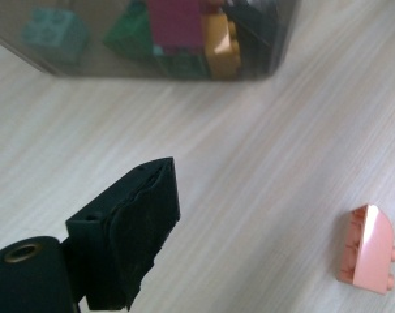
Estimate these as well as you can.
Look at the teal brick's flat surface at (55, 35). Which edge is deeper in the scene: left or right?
Left.
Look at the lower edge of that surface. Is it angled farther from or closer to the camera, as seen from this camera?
Farther.
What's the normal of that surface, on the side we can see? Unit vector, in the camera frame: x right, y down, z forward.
(-0.07, 0.97, -0.22)
